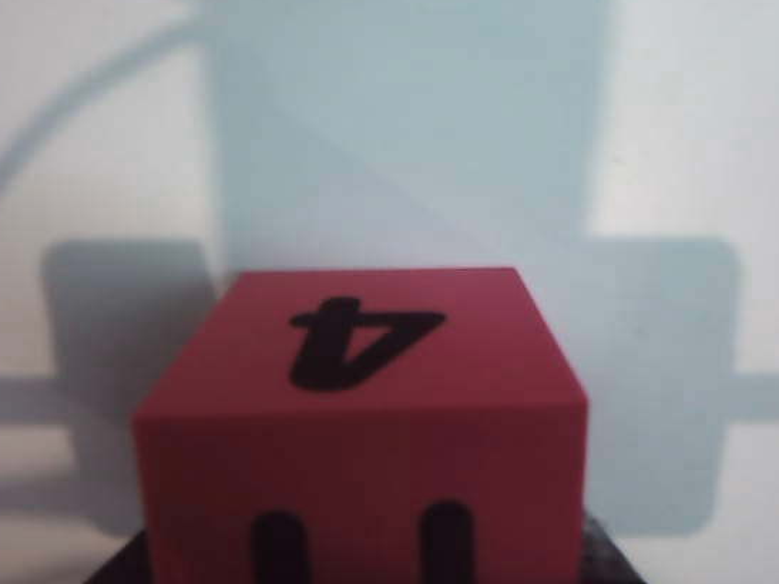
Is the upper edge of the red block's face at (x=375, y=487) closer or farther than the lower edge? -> Closer.
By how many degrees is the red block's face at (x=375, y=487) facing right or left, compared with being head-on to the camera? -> Left by 3°.
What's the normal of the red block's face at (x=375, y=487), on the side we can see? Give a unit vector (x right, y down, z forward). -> [-0.03, 0.29, -0.96]
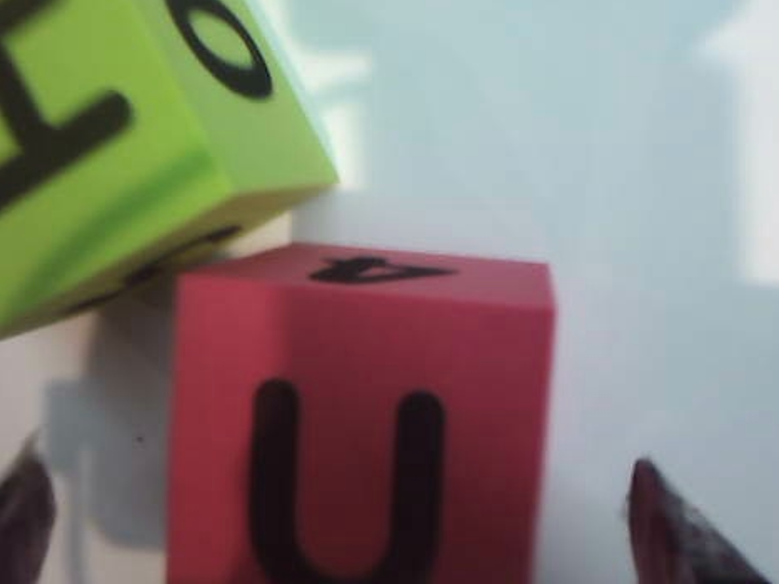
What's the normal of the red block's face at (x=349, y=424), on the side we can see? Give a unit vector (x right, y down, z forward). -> [-0.20, 0.18, -0.96]
